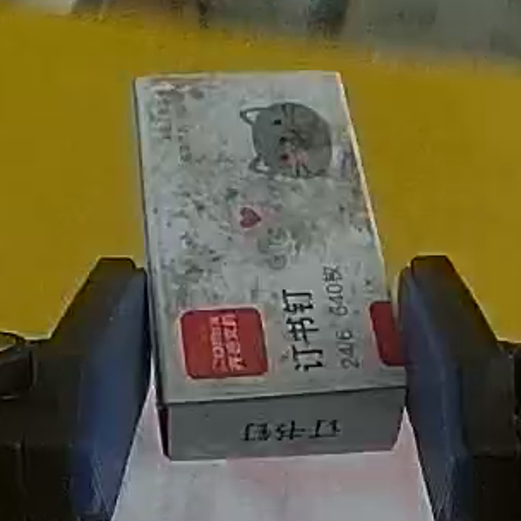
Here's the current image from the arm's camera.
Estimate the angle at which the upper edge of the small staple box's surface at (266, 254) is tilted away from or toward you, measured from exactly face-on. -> Away by 30 degrees
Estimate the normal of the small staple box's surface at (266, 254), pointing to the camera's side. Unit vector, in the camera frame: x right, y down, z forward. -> [-0.01, -0.50, -0.86]
